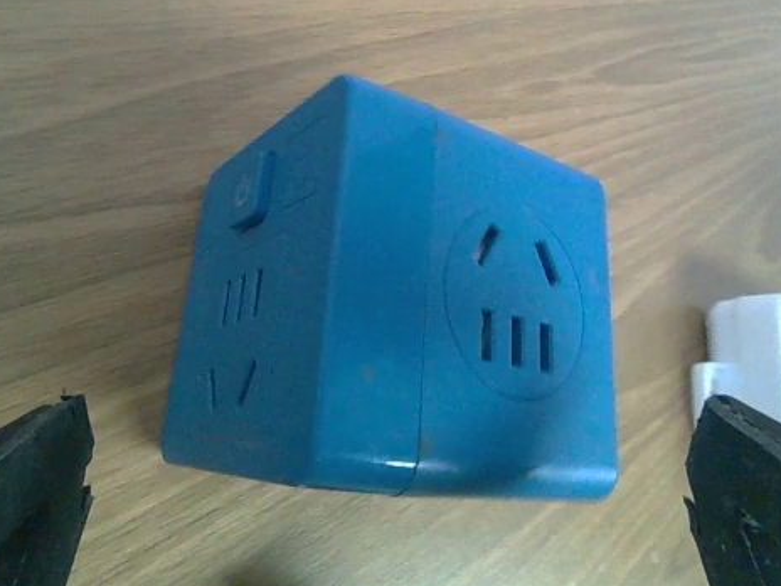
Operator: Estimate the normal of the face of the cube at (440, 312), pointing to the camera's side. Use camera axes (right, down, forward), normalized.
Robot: x=0.58, y=-0.16, z=-0.80
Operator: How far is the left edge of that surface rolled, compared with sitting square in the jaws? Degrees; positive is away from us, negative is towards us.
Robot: -36
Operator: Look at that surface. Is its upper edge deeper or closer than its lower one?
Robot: deeper
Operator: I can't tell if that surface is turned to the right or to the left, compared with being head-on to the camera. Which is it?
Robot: to the right
